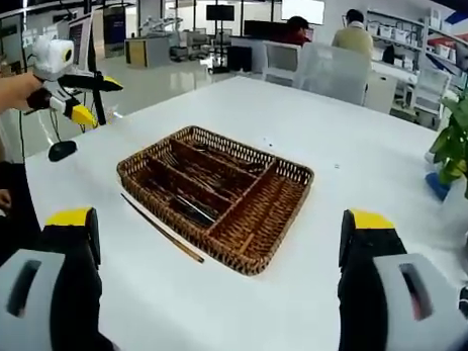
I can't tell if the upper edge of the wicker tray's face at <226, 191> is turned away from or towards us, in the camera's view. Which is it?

away from us

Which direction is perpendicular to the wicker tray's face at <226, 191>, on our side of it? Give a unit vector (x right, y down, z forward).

(0.05, -0.74, -0.67)

